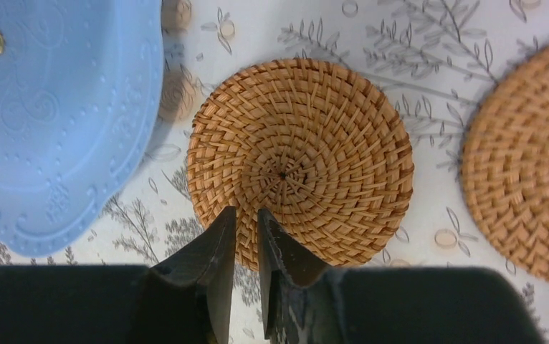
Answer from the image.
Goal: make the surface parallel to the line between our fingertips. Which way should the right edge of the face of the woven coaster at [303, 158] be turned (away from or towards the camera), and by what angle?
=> Turn it 19 deg away from the camera
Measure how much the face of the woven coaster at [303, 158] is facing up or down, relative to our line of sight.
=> 8 deg down
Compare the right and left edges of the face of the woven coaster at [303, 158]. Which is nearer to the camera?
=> The right edge
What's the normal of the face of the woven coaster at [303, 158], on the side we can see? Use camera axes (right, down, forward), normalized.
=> [-0.25, 0.18, -0.95]
